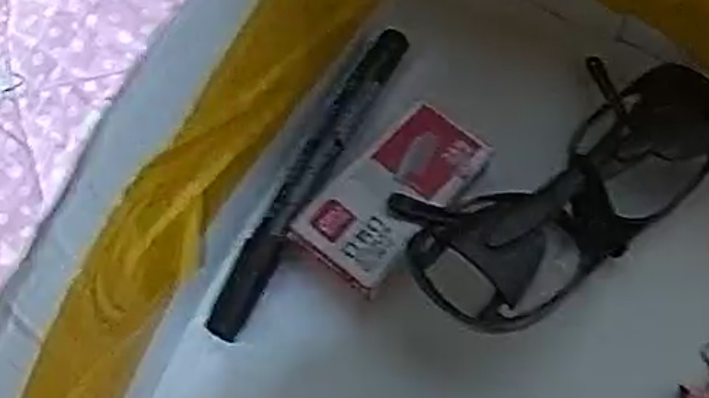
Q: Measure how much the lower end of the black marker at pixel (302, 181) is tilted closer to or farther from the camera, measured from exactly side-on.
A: 22° closer
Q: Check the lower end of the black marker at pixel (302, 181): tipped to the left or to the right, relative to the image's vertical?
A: Left
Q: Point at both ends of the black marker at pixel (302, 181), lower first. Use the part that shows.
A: (216, 337) and (399, 31)
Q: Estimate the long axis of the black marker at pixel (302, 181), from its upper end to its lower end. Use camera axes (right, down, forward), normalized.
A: (-0.47, 0.80, -0.37)
